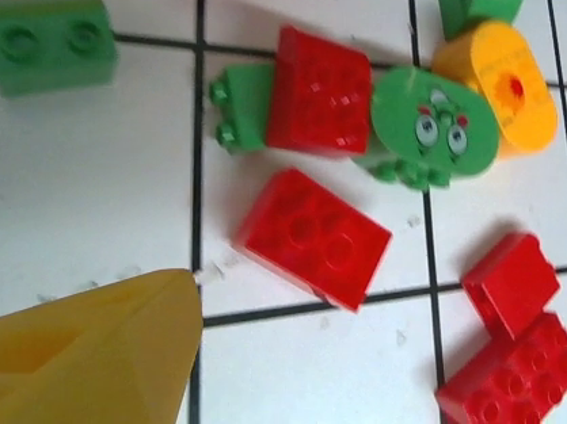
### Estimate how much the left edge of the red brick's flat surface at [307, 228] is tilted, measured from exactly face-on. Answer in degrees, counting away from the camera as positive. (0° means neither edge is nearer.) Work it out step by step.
Normal (right, down, forward): x=0.29, y=-0.02, z=-0.96
Result: -19

